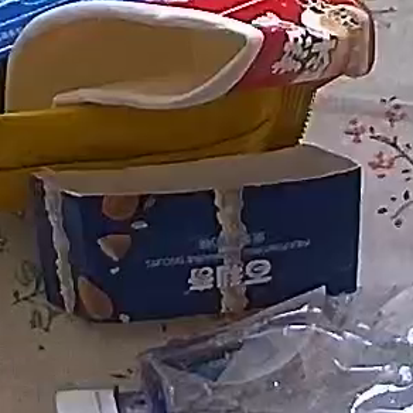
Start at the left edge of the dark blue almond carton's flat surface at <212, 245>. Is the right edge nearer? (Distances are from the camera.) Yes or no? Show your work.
Normal (right, down, forward): x=0.17, y=0.54, z=-0.83
Result: no
